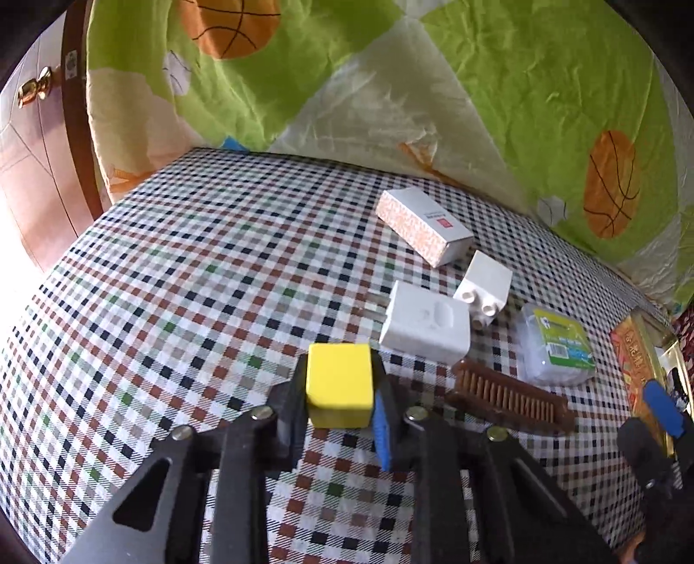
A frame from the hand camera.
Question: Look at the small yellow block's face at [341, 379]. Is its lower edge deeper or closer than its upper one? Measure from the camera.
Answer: Closer

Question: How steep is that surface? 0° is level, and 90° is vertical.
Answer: 9 deg

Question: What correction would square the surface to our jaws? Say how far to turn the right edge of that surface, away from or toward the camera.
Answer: Turn it away from the camera by 1 deg

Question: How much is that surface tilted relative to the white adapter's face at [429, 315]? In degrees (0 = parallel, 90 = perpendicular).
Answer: 8 deg

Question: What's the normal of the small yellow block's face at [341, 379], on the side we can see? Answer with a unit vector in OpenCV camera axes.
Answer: (0.01, -0.68, -0.73)

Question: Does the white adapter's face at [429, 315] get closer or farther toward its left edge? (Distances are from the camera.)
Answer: Closer

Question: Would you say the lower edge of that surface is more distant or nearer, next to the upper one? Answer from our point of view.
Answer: Nearer

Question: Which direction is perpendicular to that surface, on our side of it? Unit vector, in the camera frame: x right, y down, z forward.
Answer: (0.15, -0.65, -0.75)

